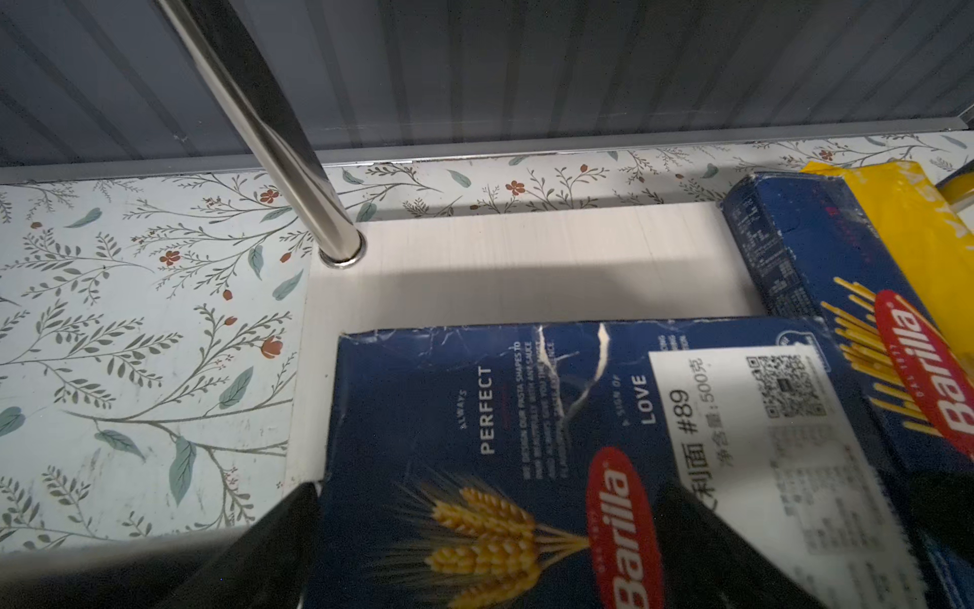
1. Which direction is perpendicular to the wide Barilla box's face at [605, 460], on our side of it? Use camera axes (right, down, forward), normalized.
x=-0.01, y=-0.42, z=-0.91
